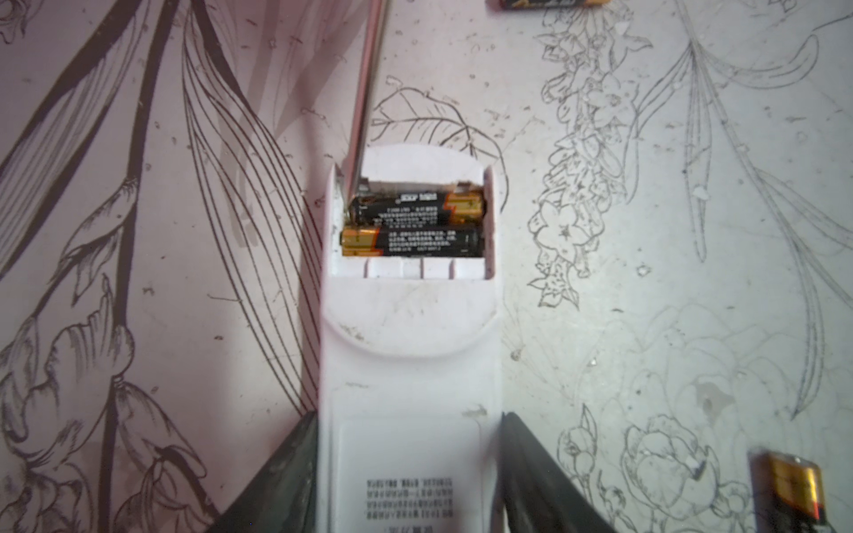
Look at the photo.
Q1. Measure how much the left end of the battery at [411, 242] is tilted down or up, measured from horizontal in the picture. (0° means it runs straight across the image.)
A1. Down by 1 deg

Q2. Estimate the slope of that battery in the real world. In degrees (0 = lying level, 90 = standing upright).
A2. 2 deg

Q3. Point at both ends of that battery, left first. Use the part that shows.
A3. [340, 243] and [482, 241]

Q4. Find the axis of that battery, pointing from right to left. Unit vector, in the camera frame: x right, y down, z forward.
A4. (-1.00, 0.01, -0.03)

